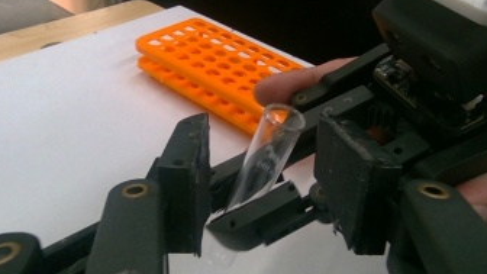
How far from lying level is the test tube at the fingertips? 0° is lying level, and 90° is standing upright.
80 degrees.
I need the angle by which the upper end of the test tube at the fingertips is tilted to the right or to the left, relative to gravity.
9 degrees right.
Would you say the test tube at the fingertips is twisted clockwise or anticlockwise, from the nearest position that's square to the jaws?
Clockwise.
